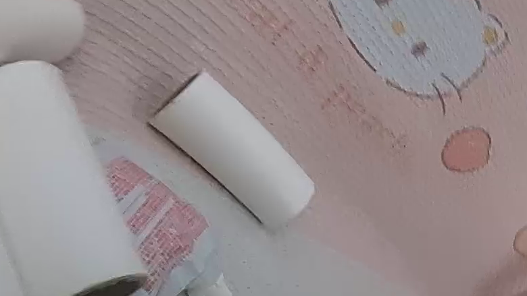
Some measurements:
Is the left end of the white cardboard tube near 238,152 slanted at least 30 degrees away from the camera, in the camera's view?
Nope

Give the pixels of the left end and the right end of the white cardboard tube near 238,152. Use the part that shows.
173,97 and 299,213

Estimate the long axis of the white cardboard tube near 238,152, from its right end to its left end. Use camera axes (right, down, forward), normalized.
(-0.64, -0.70, -0.32)

